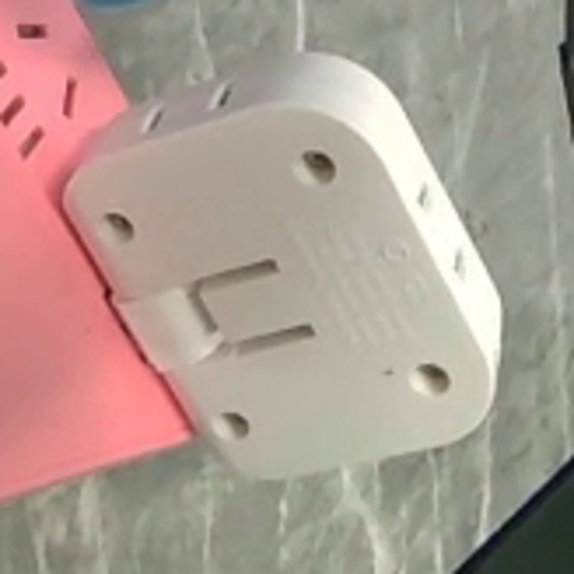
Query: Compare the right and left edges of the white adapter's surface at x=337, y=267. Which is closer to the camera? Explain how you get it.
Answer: Normal (right, down, forward): [-0.29, 0.56, -0.77]
Result: Right.
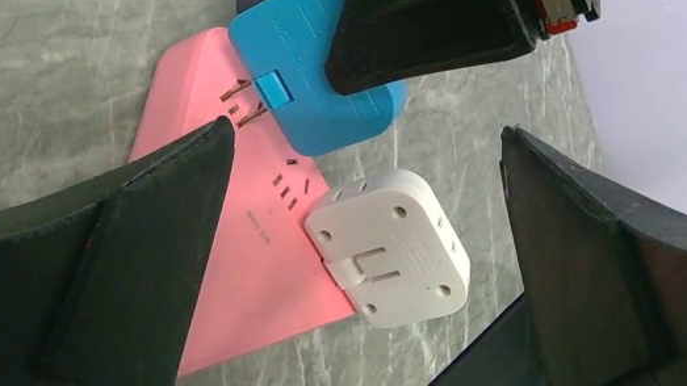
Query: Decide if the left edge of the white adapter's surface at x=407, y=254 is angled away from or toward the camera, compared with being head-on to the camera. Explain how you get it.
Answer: Normal (right, down, forward): [-0.33, 0.57, -0.75]
Result: Away.
